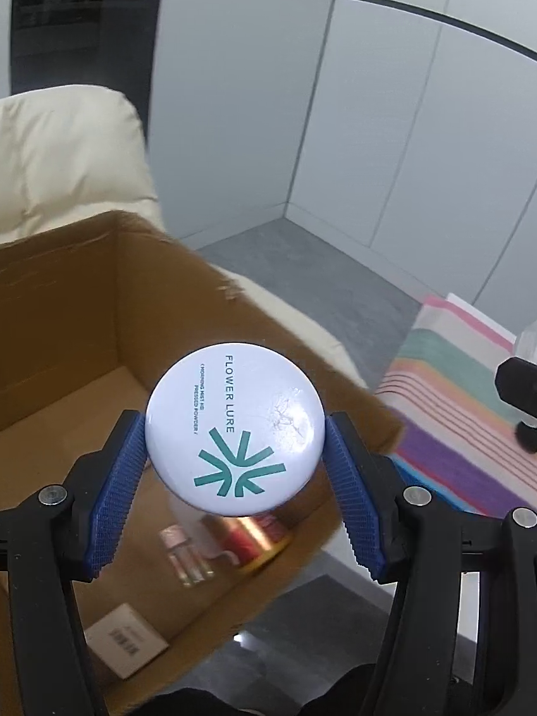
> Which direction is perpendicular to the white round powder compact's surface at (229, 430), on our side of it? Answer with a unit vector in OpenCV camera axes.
x=0.09, y=-0.39, z=-0.92
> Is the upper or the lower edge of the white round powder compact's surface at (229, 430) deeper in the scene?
the upper edge
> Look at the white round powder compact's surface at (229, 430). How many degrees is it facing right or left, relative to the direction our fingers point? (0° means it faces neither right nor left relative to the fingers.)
1 degree left
